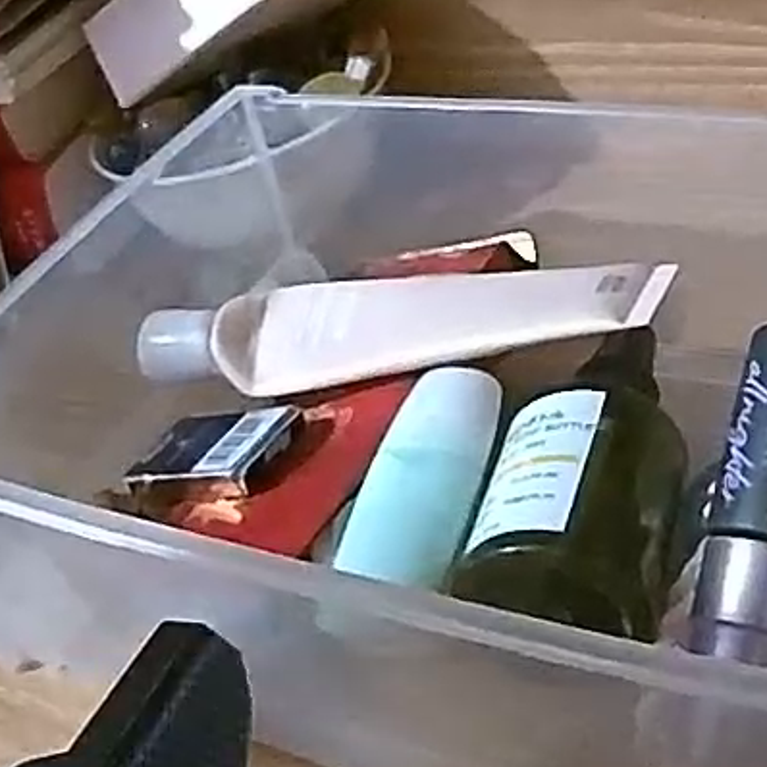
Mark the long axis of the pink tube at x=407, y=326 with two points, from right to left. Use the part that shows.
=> x=681, y=289 and x=135, y=364
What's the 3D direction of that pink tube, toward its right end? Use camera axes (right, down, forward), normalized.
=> x=0.86, y=-0.10, z=-0.49
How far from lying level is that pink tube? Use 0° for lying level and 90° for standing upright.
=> 9 degrees
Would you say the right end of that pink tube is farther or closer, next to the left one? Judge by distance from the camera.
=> closer
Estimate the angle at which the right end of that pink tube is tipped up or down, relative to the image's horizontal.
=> 8 degrees up
